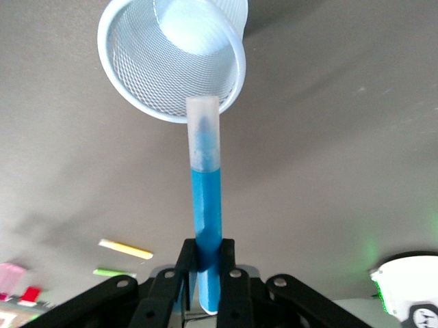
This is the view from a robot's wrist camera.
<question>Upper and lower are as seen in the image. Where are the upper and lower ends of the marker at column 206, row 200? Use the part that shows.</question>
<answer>column 202, row 96 and column 212, row 314</answer>
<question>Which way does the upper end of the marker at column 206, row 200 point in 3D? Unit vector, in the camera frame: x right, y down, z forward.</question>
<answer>x=-0.03, y=-0.96, z=-0.29</answer>
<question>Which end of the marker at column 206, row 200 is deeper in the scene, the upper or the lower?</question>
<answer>lower</answer>
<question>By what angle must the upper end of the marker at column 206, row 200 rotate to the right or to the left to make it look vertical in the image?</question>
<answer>turn it 3 degrees right</answer>
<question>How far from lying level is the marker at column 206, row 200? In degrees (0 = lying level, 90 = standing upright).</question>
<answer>33 degrees</answer>
